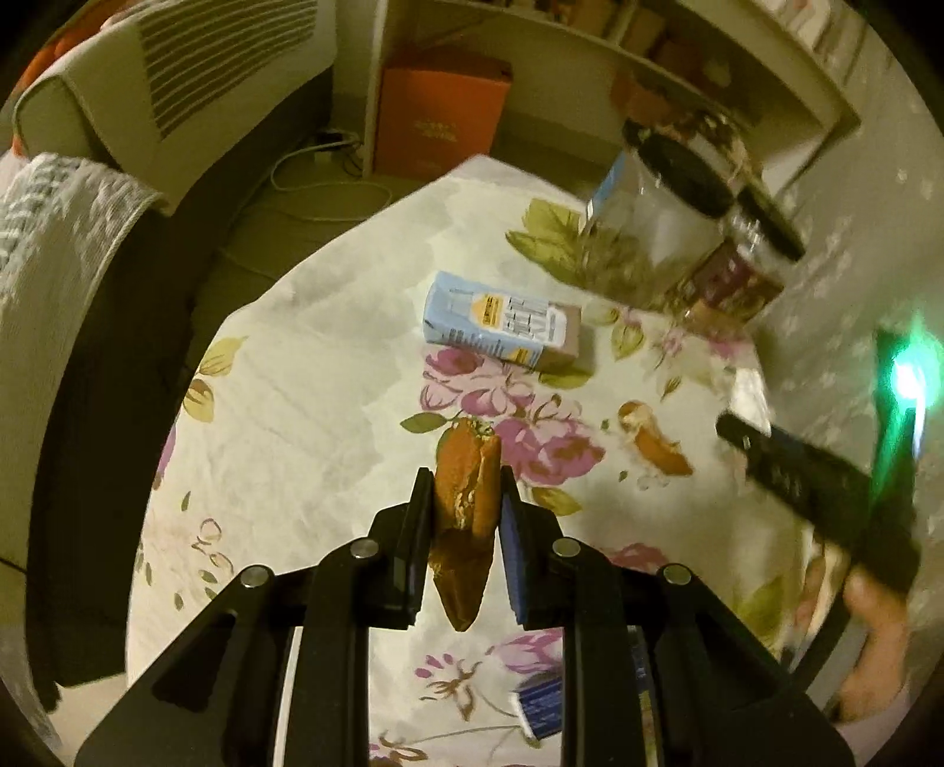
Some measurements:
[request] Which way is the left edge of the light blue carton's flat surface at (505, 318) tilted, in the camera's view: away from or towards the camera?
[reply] towards the camera
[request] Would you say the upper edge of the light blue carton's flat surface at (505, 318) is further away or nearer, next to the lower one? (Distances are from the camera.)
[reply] further away
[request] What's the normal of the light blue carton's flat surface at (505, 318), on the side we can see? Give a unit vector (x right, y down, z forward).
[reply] x=0.12, y=-0.33, z=-0.93
